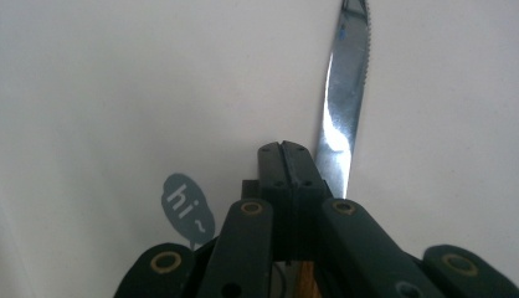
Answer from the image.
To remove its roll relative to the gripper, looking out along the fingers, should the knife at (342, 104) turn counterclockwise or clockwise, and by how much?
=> Turn it counterclockwise by 11 degrees
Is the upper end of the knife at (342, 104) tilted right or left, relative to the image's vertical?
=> Right
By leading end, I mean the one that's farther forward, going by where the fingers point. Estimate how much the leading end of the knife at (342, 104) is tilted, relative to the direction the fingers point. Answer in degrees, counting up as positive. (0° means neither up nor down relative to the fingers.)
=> 65
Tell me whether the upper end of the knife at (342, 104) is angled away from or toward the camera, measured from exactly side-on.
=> Away
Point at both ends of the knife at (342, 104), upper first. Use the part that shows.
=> (356, 0) and (328, 195)
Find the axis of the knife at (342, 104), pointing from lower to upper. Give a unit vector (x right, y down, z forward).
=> (0.18, -0.98, 0.12)
